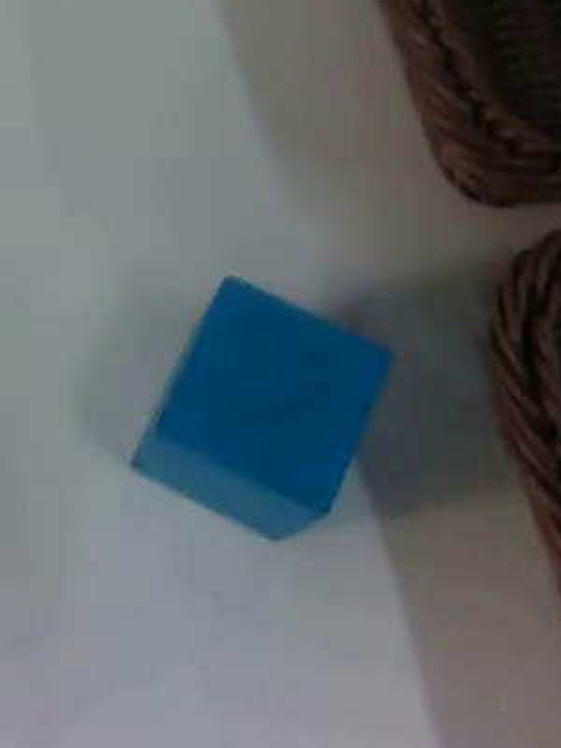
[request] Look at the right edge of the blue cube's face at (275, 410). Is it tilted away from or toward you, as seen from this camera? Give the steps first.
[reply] Normal (right, down, forward): x=0.25, y=-0.27, z=-0.93
Result: away
